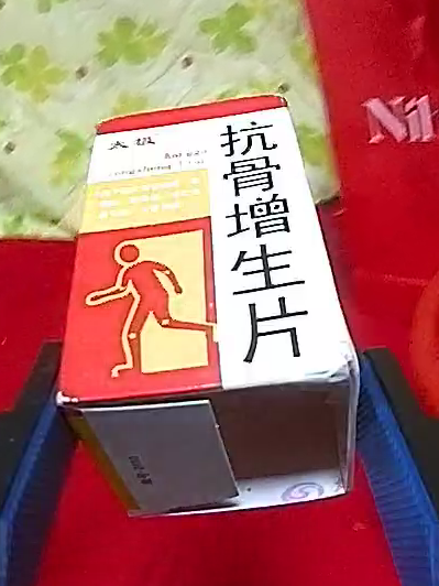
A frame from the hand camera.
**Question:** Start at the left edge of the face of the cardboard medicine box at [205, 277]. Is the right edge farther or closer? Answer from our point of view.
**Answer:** closer

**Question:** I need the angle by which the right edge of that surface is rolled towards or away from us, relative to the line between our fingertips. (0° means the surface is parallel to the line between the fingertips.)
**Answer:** 9 degrees towards

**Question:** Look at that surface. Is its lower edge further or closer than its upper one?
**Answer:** closer

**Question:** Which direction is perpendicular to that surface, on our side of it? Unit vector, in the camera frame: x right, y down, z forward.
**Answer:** x=-0.15, y=-0.64, z=-0.75

